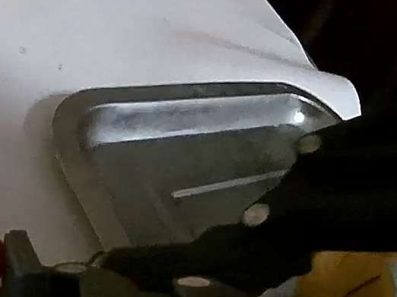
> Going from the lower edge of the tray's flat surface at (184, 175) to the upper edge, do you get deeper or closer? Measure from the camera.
deeper
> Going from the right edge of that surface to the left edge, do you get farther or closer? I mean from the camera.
closer
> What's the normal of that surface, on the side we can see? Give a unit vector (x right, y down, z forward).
(0.47, -0.67, -0.57)
